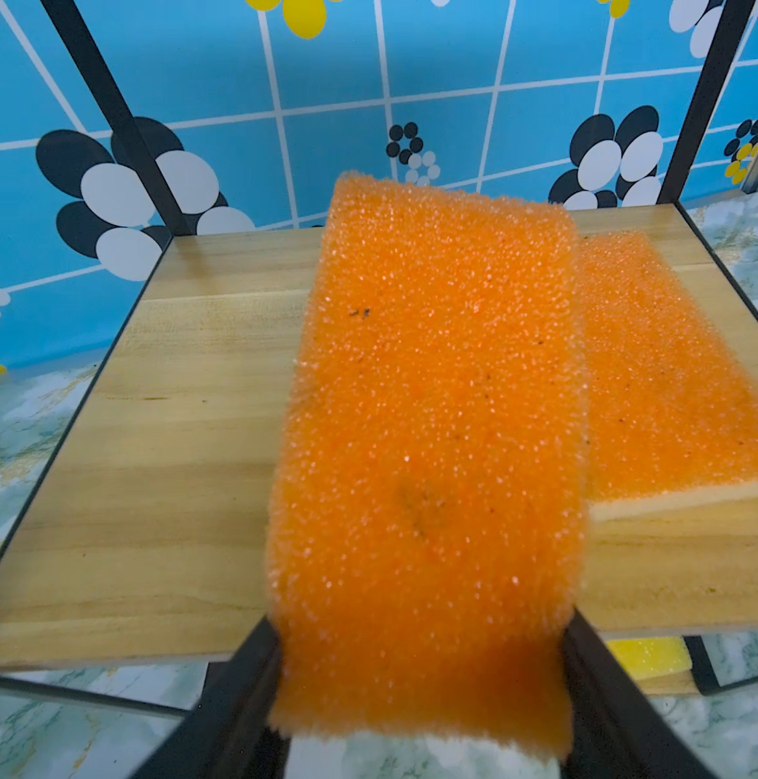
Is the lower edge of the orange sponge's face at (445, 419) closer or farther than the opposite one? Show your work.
Normal (right, down, forward): x=-0.05, y=-0.42, z=-0.91
Result: Closer
